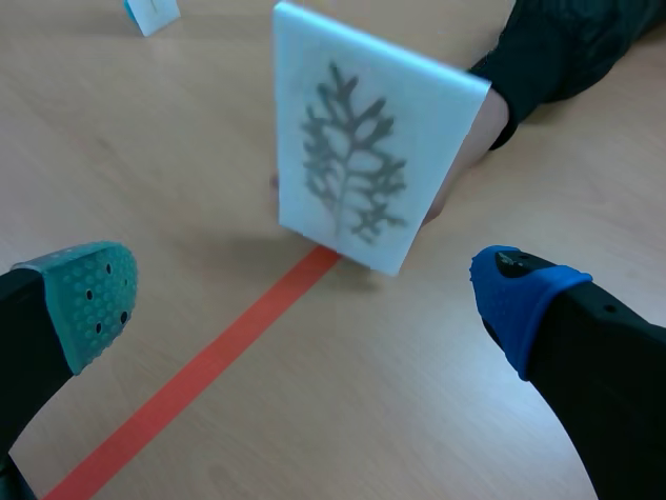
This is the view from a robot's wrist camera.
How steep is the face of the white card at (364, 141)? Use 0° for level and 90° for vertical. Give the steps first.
Normal (right, down, forward): [-0.41, 0.74, -0.53]
Up: [-0.03, -0.44, -0.90]
Result: 81°
